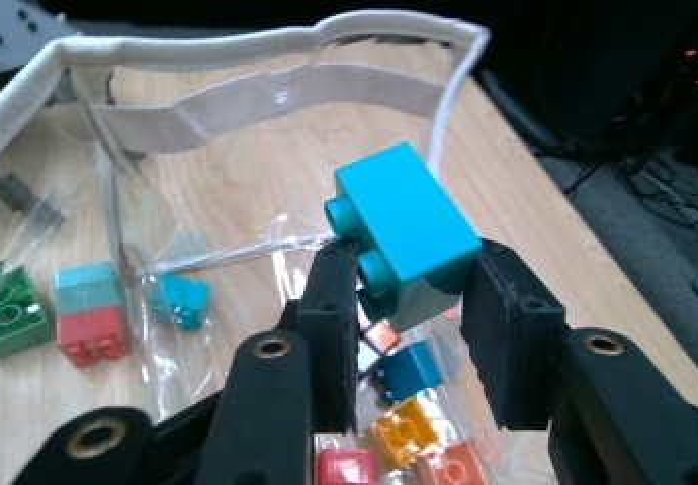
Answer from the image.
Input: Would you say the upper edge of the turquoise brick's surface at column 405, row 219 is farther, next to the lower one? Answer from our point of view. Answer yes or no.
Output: yes
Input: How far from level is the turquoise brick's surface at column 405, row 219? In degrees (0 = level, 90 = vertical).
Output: 16°
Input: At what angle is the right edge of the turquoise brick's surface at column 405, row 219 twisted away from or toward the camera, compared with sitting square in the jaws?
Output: 1° toward the camera
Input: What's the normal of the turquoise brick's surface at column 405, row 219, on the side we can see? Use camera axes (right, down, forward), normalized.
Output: [-0.05, -0.51, -0.86]
